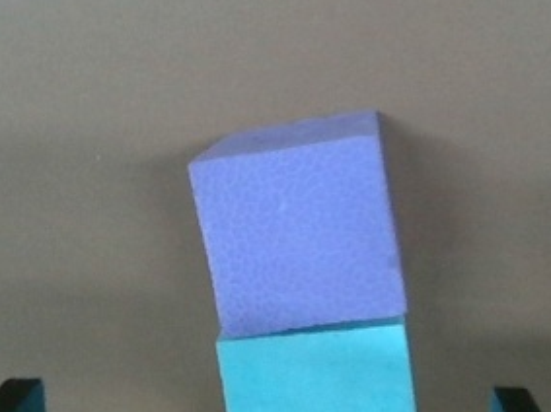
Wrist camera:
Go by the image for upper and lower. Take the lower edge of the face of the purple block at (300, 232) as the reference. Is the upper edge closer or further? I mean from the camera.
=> closer
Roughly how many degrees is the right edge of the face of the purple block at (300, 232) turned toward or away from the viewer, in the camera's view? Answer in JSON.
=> {"direction": "toward", "degrees": 6}
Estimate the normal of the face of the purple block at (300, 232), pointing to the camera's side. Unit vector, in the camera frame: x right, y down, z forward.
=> x=-0.14, y=0.24, z=-0.96
